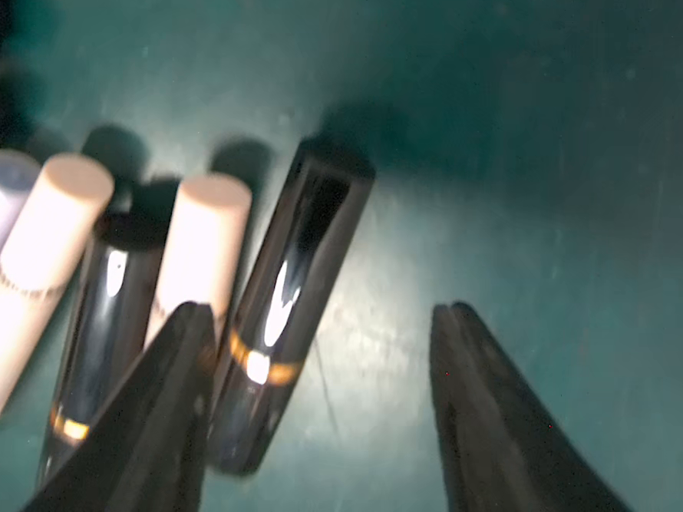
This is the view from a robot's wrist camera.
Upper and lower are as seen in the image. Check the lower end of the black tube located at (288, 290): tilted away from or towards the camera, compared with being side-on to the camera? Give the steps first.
Ends: lower (222, 470); upper (341, 146)
Axis, upper to lower (right, down, forward): [-0.37, 0.83, 0.42]
Result: Away from the camera
